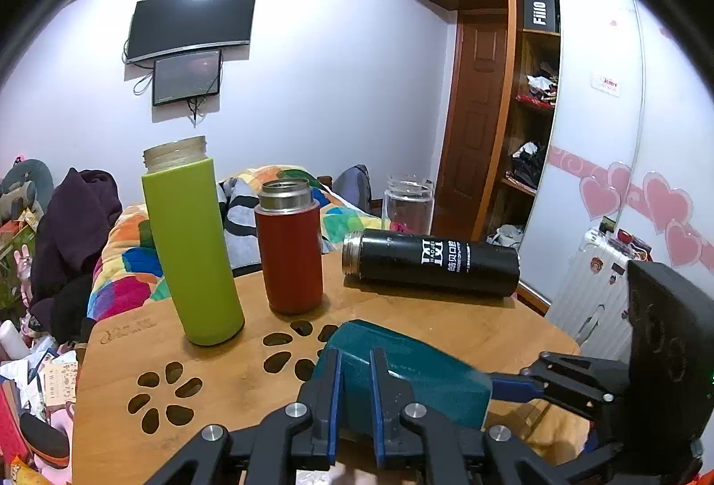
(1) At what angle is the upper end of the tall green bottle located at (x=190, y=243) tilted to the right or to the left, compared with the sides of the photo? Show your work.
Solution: Ends: upper (x=178, y=140); lower (x=218, y=343)
Result: 11 degrees left.
